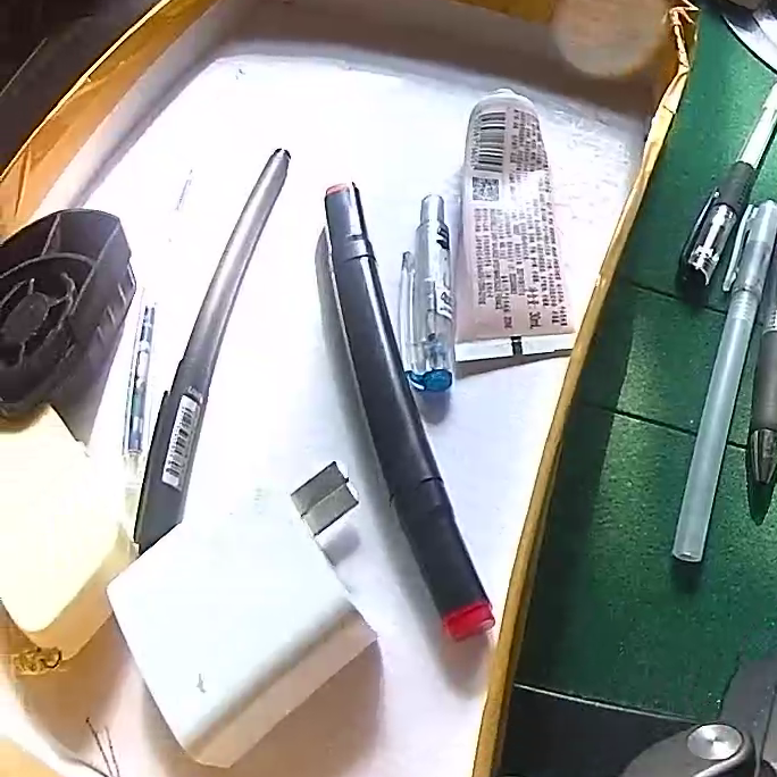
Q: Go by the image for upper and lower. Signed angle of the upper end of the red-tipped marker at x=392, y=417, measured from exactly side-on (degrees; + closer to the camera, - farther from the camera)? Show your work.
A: Ends: upper x=338, y=185; lower x=480, y=639
Axis, lower to upper (right, down, forward): (-0.27, -0.81, 0.53)
Result: -33
